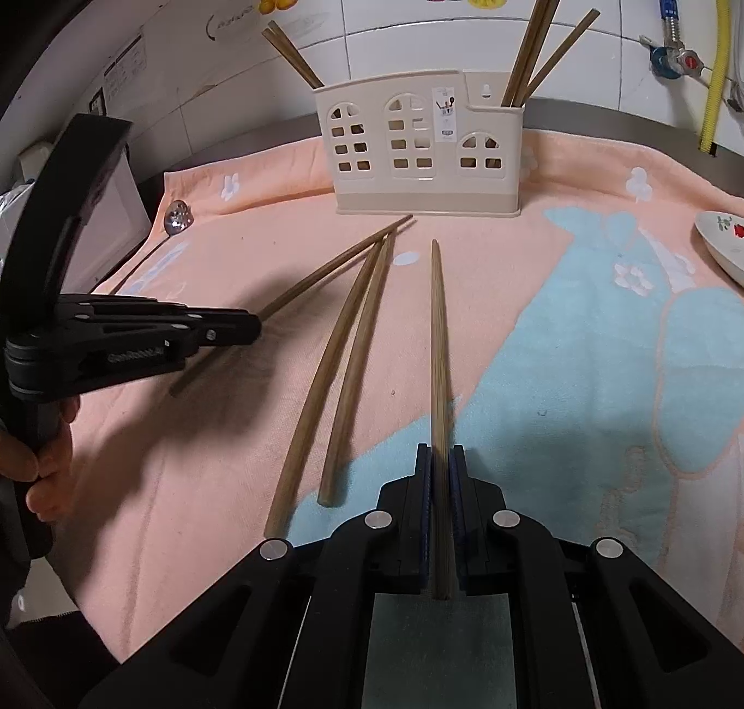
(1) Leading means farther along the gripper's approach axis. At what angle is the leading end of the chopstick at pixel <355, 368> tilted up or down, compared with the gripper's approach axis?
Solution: 34° up
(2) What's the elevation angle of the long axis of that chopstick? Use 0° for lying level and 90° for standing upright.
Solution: 0°
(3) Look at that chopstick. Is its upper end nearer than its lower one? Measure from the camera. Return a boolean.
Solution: false
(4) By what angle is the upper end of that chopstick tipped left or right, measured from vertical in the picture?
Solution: 14° right
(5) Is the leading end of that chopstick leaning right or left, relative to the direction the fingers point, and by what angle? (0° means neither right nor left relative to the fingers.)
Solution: 2° right
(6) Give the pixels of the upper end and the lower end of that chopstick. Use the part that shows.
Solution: <393, 232> and <326, 506>
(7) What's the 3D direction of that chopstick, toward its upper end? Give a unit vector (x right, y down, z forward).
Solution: [0.15, -0.71, 0.68]
